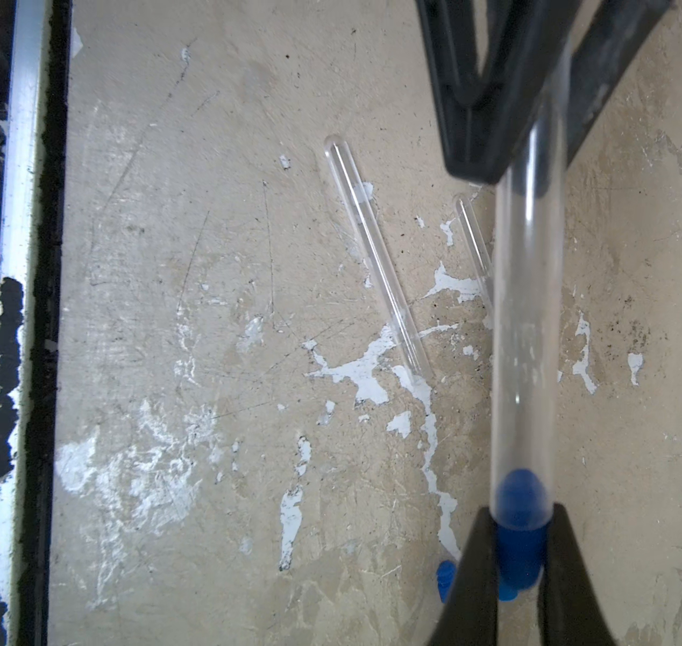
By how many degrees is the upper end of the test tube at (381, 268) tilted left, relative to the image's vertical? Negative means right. 21
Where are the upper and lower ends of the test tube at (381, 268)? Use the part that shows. (331, 135) and (423, 382)
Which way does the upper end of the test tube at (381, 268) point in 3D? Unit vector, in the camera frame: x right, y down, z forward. [-0.36, -0.93, -0.01]
